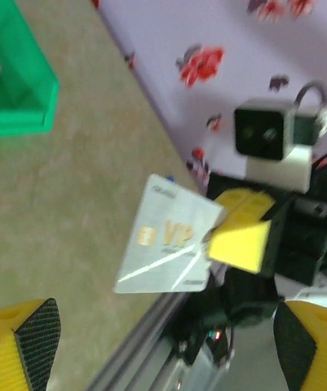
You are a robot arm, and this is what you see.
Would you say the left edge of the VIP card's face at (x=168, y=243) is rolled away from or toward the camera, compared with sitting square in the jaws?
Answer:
toward
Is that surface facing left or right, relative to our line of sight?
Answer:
right
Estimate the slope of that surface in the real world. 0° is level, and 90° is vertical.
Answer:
38°
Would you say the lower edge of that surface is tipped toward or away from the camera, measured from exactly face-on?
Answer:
away
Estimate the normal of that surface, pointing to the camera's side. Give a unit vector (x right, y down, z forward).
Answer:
(0.76, 0.23, -0.60)
